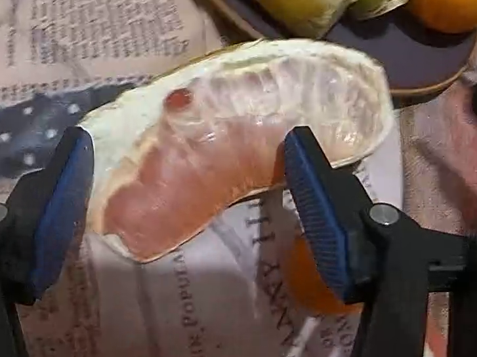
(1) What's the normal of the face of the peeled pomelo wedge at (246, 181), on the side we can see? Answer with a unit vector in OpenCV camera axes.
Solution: x=0.21, y=0.05, z=-0.98
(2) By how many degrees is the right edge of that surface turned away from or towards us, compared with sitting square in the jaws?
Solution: 5° away
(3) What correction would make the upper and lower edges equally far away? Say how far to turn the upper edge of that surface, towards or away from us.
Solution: turn it 3° away from us
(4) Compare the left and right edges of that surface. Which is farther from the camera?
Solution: right
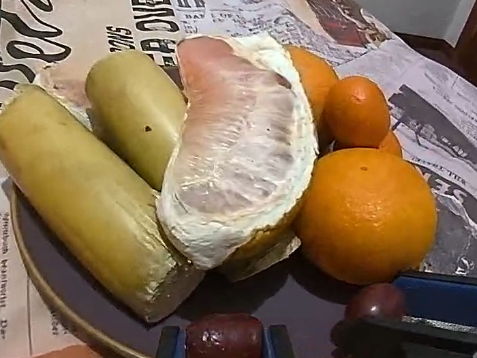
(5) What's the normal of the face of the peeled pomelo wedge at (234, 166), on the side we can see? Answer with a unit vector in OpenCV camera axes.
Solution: x=0.13, y=-0.57, z=-0.81
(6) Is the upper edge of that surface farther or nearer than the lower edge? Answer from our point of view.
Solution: farther
